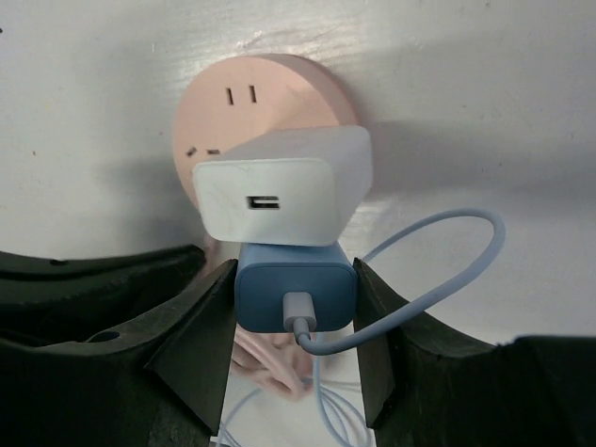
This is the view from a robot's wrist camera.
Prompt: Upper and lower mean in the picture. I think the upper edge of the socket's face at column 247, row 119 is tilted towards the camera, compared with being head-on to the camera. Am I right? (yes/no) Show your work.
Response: Normal (right, down, forward): (-0.34, 0.37, -0.87)
Result: yes

